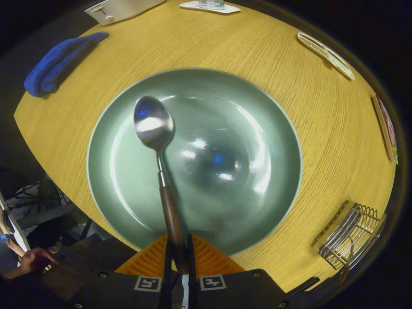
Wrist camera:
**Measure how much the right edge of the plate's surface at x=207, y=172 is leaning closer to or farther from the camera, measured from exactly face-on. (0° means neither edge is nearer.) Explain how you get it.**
Normal (right, down, forward): (-0.07, -0.11, -0.99)
Result: Closer to the camera by 4°

